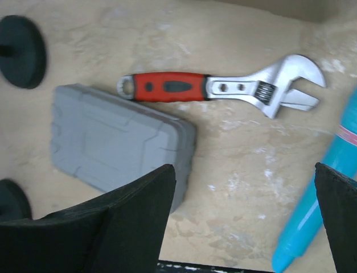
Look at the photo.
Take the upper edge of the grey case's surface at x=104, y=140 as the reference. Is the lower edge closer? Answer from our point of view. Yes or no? No
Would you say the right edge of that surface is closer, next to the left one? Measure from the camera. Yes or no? Yes
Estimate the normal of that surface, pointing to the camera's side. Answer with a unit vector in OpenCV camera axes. x=-0.58, y=0.14, z=-0.80
